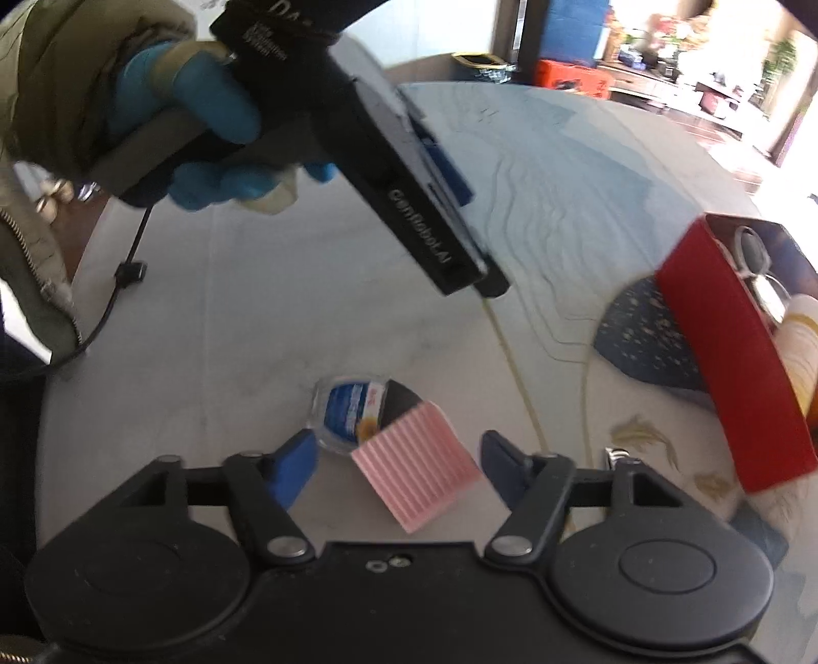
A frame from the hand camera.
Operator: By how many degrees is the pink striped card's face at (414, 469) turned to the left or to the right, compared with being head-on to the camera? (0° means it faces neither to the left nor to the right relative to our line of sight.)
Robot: 7° right.
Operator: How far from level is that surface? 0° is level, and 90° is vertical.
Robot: 10°.
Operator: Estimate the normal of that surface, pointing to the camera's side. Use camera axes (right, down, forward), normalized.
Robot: (0.11, -0.35, -0.93)
